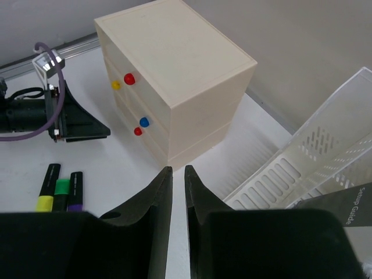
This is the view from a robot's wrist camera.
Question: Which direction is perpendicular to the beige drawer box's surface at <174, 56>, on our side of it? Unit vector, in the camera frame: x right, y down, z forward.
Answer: [0.08, -0.51, -0.86]

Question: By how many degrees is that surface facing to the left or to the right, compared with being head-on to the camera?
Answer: 4 degrees right

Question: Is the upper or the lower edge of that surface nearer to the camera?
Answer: lower

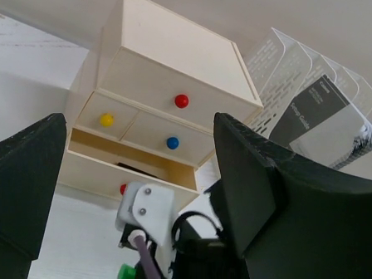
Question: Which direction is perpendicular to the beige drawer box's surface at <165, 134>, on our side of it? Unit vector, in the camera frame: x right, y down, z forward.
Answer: [0.12, 0.76, -0.64]

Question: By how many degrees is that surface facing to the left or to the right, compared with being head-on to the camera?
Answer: 7 degrees right

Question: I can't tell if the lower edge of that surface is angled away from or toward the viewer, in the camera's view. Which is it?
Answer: away

